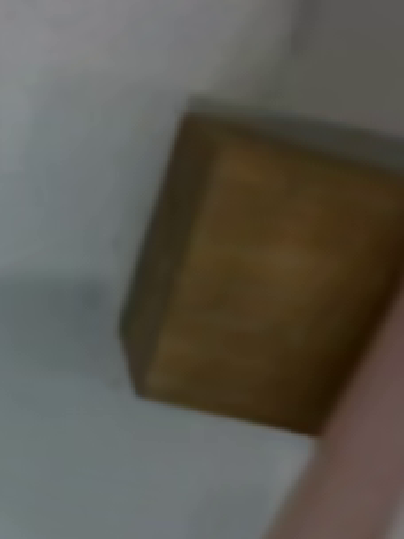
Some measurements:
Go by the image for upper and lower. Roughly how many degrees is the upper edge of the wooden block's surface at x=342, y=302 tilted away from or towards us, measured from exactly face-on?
13° towards us.
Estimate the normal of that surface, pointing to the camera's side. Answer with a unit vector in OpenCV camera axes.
[0.03, 0.19, -0.98]
